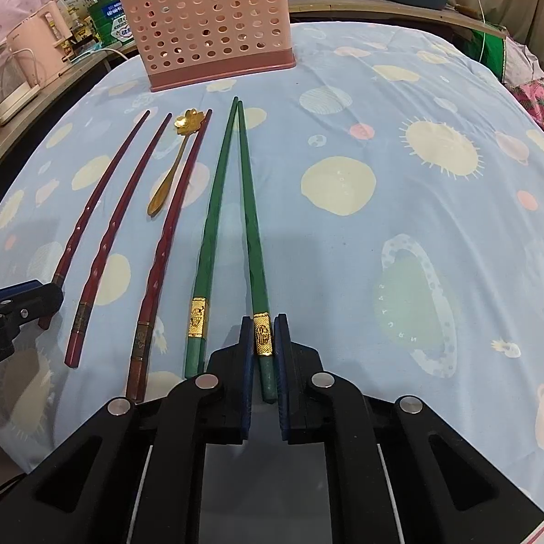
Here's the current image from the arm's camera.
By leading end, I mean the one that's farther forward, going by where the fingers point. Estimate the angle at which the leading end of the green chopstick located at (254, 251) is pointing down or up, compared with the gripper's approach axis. up by 41°
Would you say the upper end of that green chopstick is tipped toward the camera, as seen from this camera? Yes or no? no
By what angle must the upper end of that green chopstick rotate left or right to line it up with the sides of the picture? turn it right by 6°
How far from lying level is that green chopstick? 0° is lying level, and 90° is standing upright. 2°
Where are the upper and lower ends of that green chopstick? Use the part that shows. (239, 100) and (271, 402)
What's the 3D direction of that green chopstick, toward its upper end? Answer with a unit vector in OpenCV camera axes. x=-0.12, y=-0.85, z=0.51
